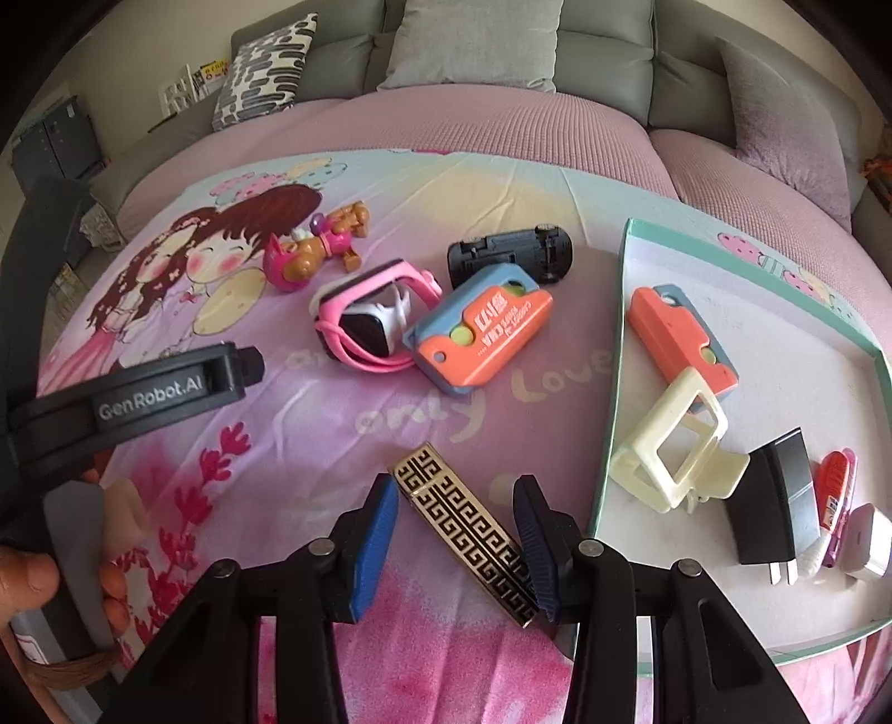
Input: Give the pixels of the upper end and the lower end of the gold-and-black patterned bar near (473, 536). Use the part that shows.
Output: (411, 452) and (539, 616)
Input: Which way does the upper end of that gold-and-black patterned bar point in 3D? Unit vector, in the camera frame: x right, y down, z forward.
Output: x=-0.57, y=-0.62, z=0.54
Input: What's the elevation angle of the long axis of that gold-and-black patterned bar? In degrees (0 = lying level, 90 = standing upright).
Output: 3 degrees
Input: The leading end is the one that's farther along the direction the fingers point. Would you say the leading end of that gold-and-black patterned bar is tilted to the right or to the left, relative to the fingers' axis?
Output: left
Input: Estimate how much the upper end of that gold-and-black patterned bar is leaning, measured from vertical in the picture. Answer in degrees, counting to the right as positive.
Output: -38
